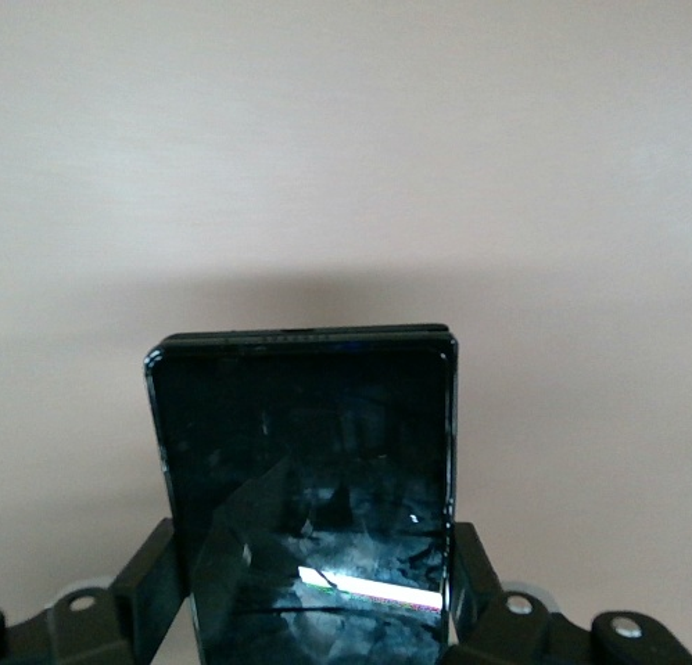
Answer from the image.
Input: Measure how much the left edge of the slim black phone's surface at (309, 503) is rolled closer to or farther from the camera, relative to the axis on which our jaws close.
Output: Farther by 3°
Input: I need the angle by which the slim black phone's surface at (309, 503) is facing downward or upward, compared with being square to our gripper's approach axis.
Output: Down by 7°
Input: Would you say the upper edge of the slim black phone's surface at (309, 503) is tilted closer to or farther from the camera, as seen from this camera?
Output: Closer
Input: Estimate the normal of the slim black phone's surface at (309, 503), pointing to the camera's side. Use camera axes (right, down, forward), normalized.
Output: [-0.06, 0.20, -0.98]
